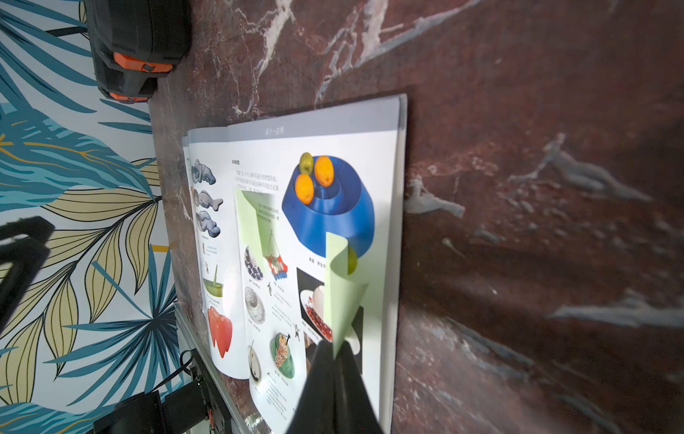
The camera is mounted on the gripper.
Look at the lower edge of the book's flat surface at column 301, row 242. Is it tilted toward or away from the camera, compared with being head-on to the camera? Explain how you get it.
Normal (right, down, forward): (-0.68, 0.16, -0.71)
Result: Away from the camera
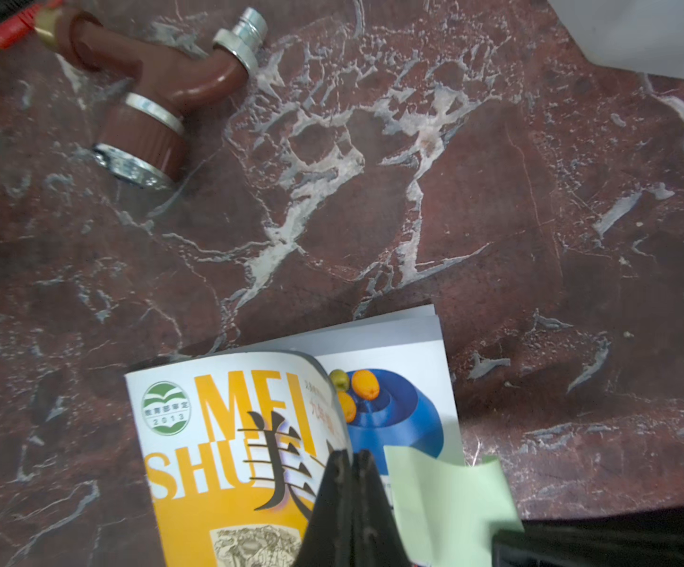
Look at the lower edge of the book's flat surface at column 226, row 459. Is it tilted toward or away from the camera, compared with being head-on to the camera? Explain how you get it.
Normal (right, down, forward): (-0.20, 0.11, -0.97)
Result: Away from the camera
